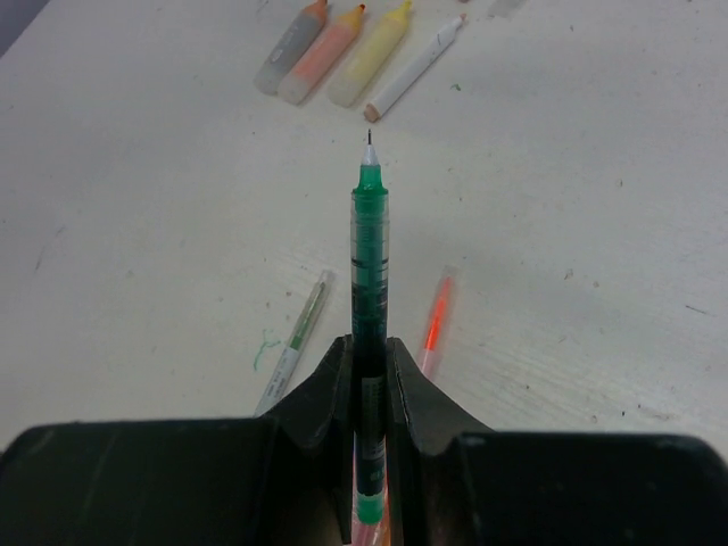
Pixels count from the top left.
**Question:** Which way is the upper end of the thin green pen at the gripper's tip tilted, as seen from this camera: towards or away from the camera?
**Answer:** Towards

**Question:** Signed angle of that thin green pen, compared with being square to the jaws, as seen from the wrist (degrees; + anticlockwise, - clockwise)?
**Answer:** 0

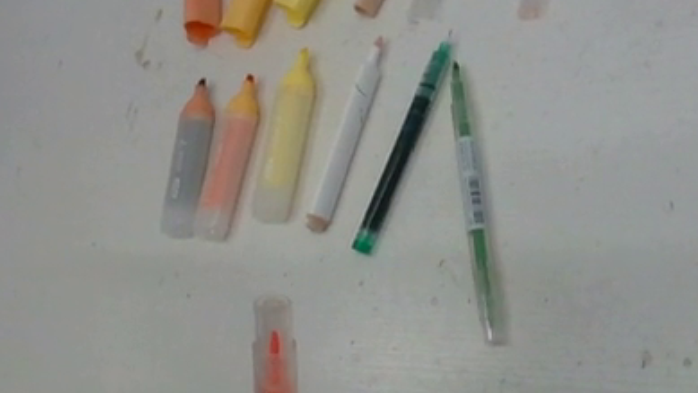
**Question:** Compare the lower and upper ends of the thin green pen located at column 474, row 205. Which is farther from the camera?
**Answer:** Upper

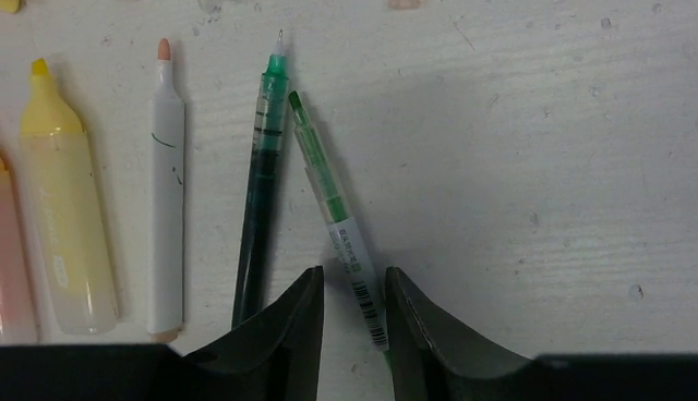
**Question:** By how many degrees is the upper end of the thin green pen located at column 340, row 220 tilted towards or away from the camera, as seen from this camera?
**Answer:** Towards by 8 degrees

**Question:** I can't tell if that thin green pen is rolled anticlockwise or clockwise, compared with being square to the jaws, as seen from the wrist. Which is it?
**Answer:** Anticlockwise

